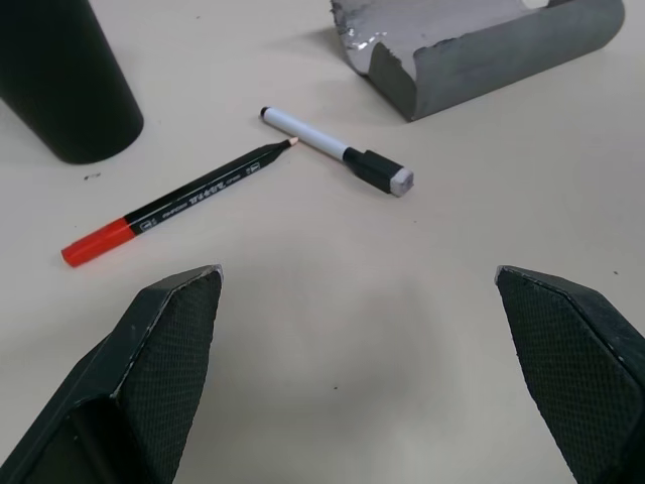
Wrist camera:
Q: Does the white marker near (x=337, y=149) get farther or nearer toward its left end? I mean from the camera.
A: Farther.
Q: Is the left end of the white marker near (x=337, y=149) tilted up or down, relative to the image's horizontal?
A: Up.
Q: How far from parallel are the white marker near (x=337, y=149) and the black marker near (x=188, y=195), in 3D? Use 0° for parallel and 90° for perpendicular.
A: 82°.
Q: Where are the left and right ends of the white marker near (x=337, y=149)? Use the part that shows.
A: (x=261, y=110) and (x=411, y=188)
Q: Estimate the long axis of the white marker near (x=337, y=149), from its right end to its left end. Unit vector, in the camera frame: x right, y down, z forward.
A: (-0.68, -0.49, 0.54)
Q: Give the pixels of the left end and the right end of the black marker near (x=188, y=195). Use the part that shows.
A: (x=65, y=261) and (x=297, y=138)
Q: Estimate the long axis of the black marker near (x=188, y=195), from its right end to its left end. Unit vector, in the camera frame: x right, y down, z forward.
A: (-0.81, 0.51, -0.29)
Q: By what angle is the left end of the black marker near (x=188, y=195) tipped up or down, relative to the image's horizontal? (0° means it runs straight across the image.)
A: Down by 28°.
